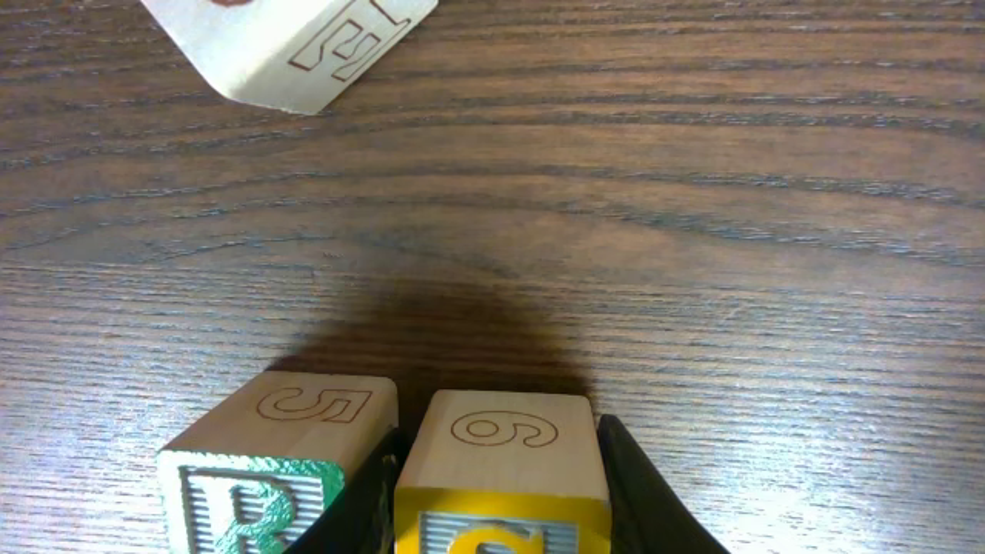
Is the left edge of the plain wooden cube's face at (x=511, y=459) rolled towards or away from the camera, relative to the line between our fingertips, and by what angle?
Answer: 0 degrees
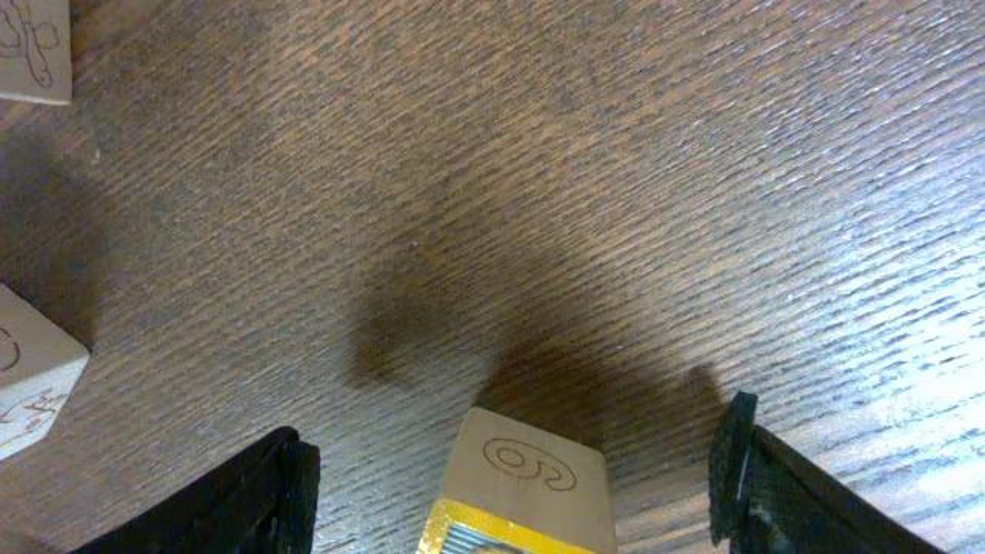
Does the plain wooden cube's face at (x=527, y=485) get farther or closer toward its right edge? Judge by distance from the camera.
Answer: farther
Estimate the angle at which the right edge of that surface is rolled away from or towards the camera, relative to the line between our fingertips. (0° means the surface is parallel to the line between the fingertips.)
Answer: away by 19 degrees
